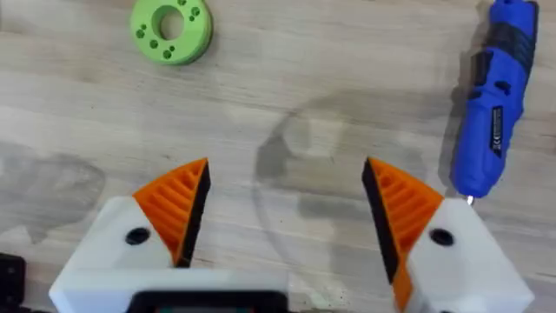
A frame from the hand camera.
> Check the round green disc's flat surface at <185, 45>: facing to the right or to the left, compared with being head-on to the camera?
to the left
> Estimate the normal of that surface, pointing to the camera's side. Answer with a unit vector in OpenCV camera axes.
[-0.09, 0.13, -0.99]
